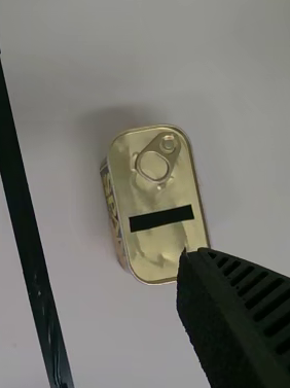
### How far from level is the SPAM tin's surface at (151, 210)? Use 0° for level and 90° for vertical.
2°

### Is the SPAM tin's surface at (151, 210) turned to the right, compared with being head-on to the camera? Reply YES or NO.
YES

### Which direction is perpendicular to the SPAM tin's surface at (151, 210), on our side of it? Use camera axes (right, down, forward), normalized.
[0.25, -0.13, -0.96]

